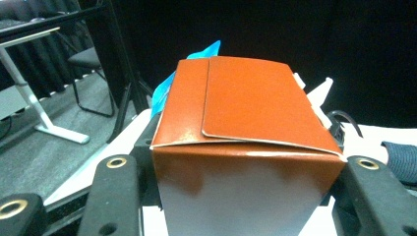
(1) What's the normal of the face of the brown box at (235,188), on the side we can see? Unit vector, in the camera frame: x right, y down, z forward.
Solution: [-0.03, 0.58, -0.81]
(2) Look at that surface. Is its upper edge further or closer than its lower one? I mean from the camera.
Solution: closer
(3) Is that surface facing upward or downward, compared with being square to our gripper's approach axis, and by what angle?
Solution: 18° down
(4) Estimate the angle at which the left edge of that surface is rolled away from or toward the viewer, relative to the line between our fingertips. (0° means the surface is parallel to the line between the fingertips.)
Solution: 2° away
